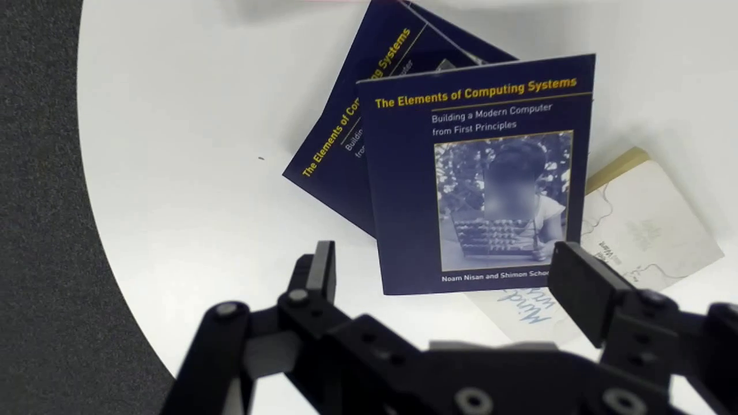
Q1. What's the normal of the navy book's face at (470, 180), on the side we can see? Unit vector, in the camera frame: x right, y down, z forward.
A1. x=-0.09, y=0.38, z=-0.92

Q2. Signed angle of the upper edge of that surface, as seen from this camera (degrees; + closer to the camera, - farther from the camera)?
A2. 19

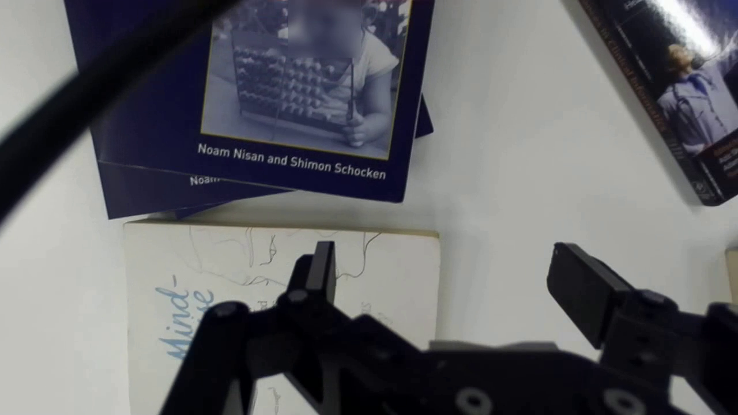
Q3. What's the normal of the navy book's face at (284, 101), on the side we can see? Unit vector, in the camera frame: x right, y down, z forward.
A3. x=0.00, y=0.09, z=-1.00

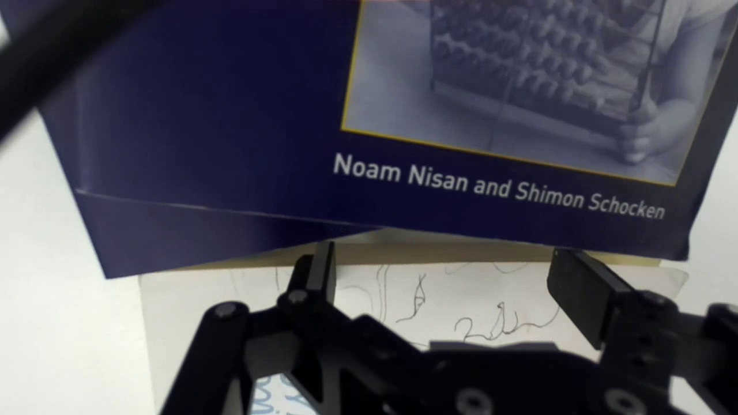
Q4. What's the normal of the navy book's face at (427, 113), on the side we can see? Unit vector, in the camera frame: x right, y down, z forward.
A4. x=0.19, y=0.29, z=-0.94

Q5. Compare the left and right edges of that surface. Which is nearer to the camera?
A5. left

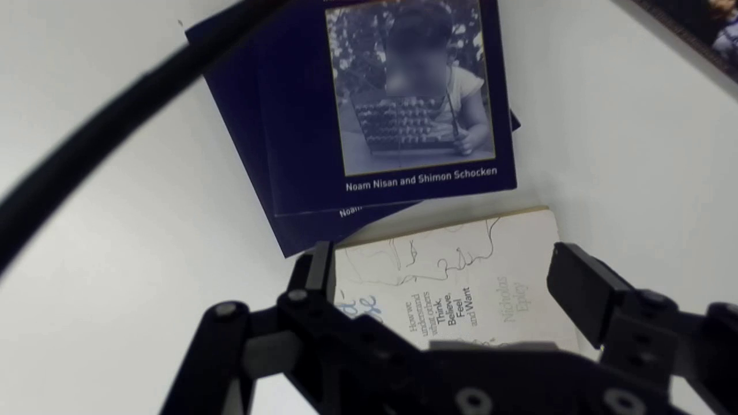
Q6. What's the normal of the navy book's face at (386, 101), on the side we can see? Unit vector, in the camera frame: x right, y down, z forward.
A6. x=-0.12, y=0.06, z=-0.99

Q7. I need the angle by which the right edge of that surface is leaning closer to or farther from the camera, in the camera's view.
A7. closer by 5 degrees

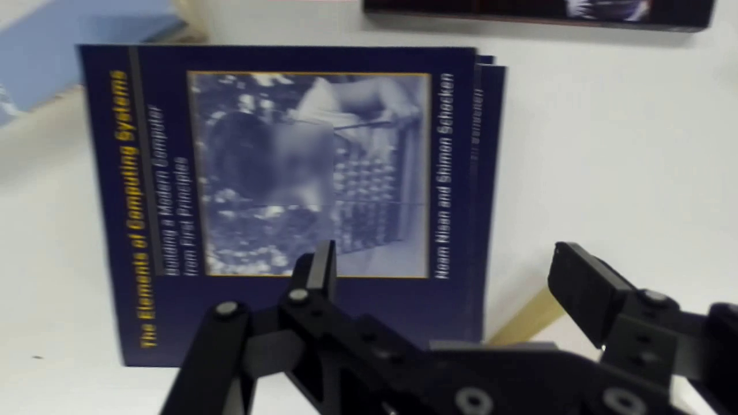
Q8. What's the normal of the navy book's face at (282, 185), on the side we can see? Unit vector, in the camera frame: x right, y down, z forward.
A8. x=0.01, y=0.20, z=-0.98

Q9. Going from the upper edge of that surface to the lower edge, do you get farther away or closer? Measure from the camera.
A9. farther away

